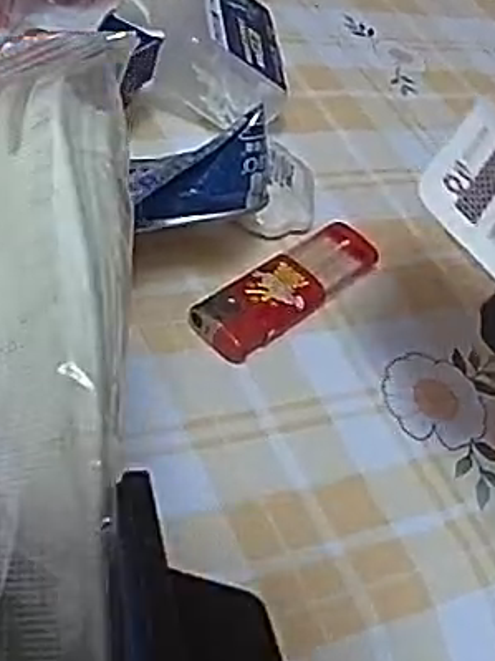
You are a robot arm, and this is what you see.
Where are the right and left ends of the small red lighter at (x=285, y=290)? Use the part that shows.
(x=368, y=237) and (x=202, y=342)

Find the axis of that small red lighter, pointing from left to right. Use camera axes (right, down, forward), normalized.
[0.59, -0.37, 0.72]

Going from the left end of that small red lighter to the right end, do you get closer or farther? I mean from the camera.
farther

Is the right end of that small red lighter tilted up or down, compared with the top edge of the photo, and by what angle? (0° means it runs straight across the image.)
up by 32 degrees

